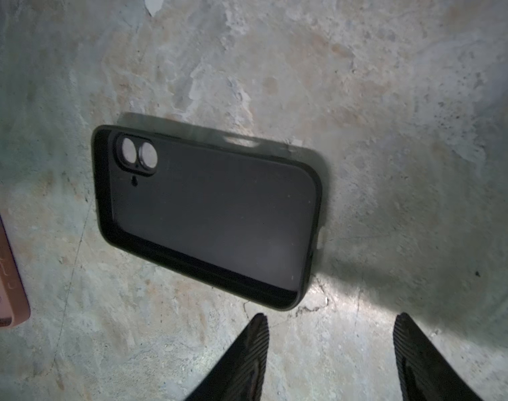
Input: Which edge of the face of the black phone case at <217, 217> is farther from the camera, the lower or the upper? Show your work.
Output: Normal (right, down, forward): (-0.56, 0.14, -0.82)
Result: the lower edge
